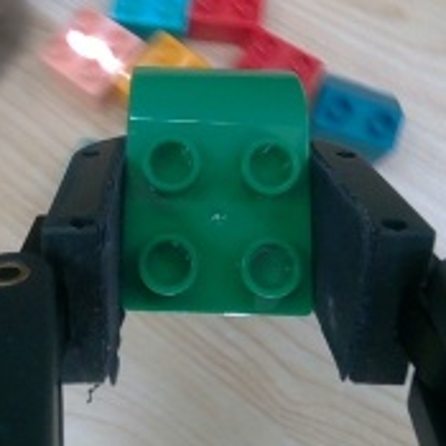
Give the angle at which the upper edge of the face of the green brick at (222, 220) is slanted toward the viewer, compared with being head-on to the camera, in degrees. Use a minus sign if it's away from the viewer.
5
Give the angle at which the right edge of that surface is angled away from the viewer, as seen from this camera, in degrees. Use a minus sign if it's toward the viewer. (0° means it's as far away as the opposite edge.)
5
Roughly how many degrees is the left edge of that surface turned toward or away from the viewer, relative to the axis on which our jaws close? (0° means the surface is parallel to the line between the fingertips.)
Away from the viewer by 2°
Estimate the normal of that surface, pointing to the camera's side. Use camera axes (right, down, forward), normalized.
[0.08, 0.09, -0.99]
